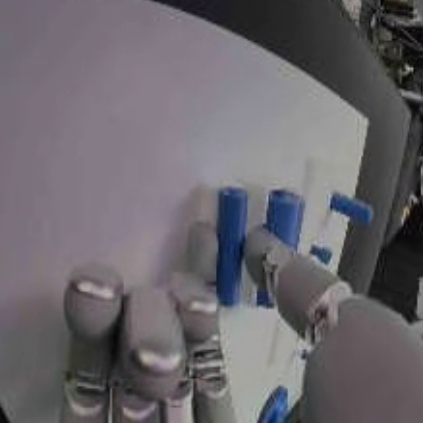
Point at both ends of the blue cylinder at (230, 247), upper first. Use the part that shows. (233, 187) and (227, 306)
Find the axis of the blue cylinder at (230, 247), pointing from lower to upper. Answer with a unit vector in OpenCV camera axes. [0.03, -0.96, -0.28]
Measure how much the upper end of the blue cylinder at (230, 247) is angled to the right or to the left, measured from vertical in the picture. right by 3 degrees
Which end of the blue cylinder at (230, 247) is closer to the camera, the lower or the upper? upper
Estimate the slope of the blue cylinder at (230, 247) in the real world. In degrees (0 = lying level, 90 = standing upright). 0 degrees
